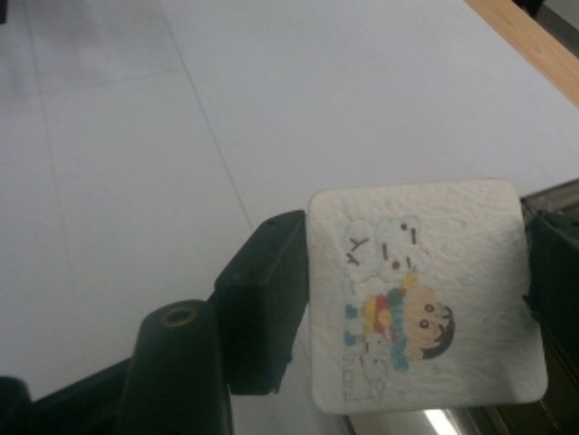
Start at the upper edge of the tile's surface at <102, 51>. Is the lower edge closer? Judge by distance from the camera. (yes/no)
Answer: Yes.
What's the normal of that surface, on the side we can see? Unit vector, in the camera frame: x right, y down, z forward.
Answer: (-0.02, -0.53, -0.85)
